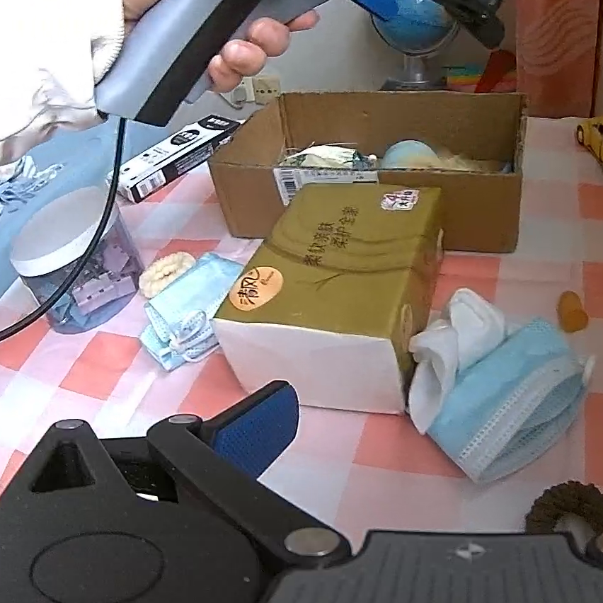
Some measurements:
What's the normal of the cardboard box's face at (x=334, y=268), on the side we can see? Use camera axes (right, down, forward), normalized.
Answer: x=-0.22, y=-0.73, z=-0.65
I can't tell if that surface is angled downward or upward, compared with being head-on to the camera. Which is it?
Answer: Up
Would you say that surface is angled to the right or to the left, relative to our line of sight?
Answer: Left
